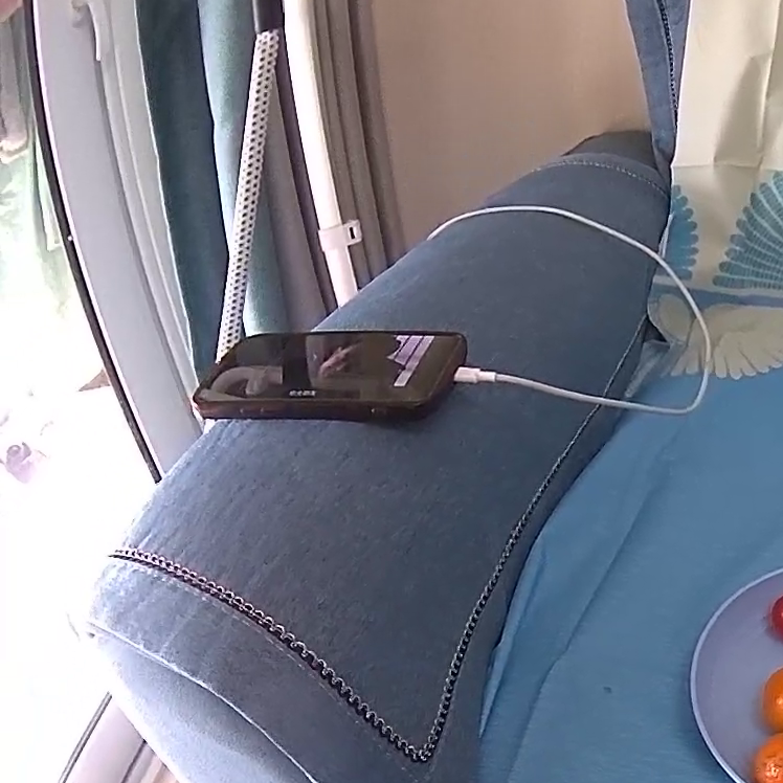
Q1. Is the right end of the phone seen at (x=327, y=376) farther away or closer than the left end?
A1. closer

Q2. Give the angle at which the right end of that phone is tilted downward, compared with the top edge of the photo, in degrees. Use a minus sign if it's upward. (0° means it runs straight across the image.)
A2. -2

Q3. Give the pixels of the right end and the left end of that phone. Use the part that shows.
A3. (x=464, y=374) and (x=193, y=383)

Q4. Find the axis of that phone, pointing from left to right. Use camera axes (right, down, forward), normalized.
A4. (0.95, 0.03, -0.31)

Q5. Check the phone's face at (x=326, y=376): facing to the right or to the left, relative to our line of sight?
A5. left

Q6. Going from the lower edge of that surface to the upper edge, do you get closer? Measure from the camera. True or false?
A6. false

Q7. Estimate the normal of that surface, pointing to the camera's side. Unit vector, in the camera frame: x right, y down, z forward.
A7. (-0.15, -0.83, -0.54)

